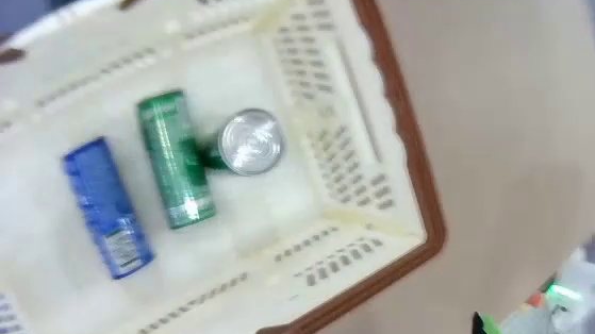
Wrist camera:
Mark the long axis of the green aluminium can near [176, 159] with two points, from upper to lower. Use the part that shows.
[161, 93] and [193, 223]
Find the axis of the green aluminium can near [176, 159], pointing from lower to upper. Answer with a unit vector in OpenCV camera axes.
[-0.22, -0.97, -0.06]
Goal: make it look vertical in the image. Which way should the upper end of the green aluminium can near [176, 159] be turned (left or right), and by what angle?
Turn it right by 14°
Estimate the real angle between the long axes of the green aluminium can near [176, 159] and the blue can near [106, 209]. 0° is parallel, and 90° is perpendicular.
8°
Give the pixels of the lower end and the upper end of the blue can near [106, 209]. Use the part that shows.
[135, 271] and [81, 146]
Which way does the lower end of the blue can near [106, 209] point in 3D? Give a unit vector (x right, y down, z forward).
[0.36, 0.93, 0.08]
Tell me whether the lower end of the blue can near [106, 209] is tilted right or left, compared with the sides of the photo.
Right
